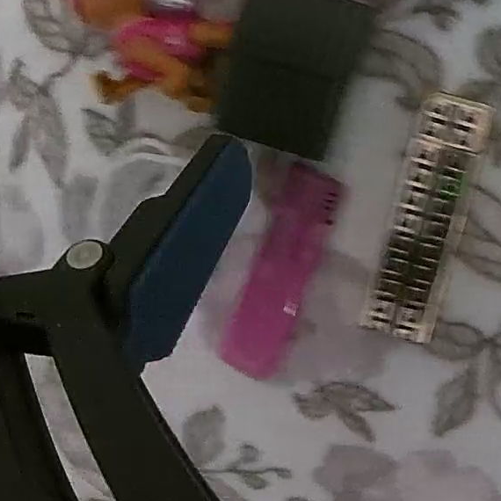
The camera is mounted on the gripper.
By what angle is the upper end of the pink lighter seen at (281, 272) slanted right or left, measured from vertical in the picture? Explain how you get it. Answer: Ends: upper (321, 171); lower (243, 373)
Result: 21° right
